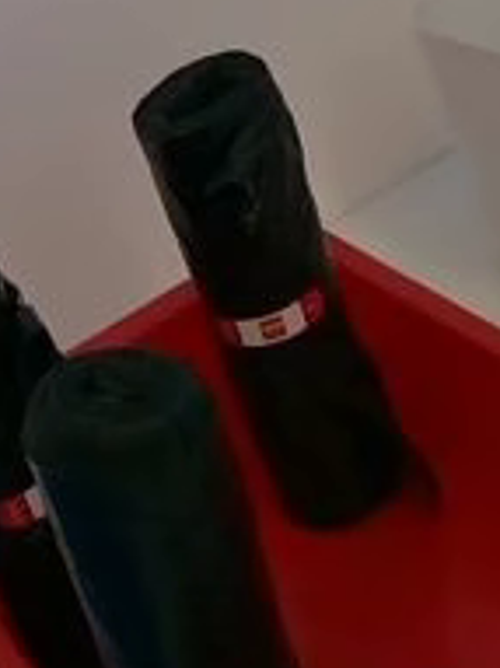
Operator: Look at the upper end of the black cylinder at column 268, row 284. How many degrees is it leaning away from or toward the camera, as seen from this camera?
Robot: Toward by 36°.
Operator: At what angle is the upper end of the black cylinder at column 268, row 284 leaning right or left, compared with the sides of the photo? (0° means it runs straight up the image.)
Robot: Left by 22°.
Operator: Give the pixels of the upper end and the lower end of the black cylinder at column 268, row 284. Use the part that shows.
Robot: column 181, row 67 and column 362, row 517
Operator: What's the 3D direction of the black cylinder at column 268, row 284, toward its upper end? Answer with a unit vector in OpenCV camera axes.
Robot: (-0.31, -0.74, -0.60)
